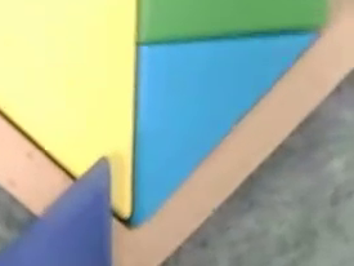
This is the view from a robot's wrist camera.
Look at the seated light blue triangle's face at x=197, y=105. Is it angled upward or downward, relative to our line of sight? down
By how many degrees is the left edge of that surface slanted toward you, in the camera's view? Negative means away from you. 28
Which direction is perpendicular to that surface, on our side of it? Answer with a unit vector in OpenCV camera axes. (0.45, 0.17, -0.88)
